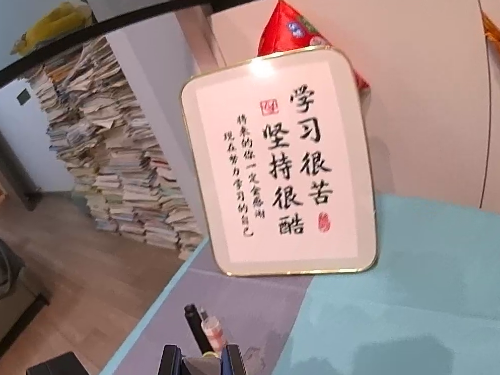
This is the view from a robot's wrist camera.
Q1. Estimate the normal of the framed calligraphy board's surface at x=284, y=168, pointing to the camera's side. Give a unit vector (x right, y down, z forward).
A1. x=-0.28, y=0.13, z=-0.95

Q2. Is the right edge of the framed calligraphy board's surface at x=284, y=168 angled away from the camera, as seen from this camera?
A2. No.

